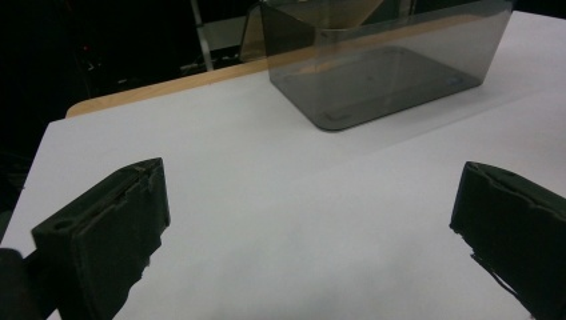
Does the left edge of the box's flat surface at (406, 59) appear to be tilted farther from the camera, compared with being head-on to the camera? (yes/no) no
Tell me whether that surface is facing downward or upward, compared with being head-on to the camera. down
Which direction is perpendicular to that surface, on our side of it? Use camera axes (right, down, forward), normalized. (0.39, 0.57, -0.72)
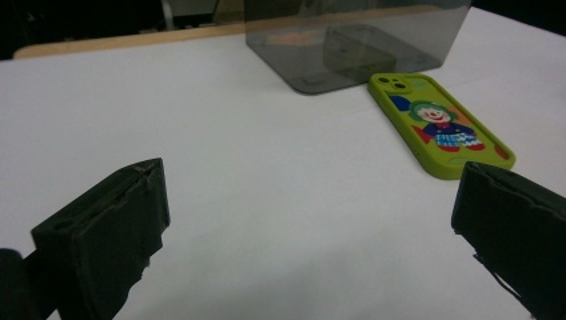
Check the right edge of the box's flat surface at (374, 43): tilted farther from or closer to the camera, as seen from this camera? farther
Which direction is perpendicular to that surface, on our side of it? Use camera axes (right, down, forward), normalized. (0.46, 0.64, -0.62)
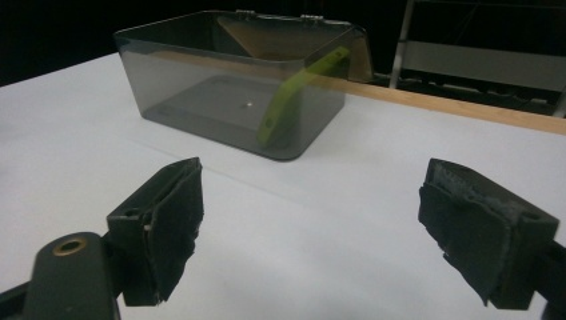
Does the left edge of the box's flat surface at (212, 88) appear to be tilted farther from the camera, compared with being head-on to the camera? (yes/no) yes
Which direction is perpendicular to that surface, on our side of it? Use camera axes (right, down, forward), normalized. (-0.48, 0.53, -0.70)
